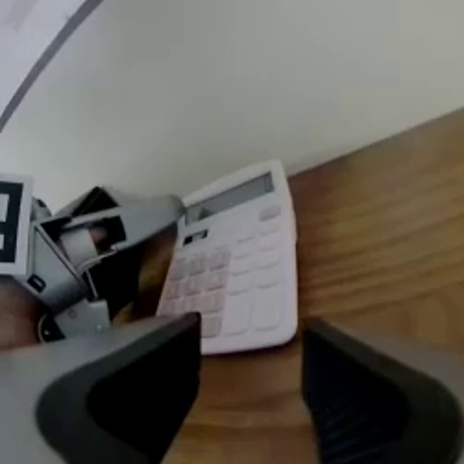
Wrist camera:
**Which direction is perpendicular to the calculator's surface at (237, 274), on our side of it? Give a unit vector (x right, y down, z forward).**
(-0.56, -0.51, -0.65)

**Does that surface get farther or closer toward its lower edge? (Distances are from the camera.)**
closer

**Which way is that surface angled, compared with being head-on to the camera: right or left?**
left

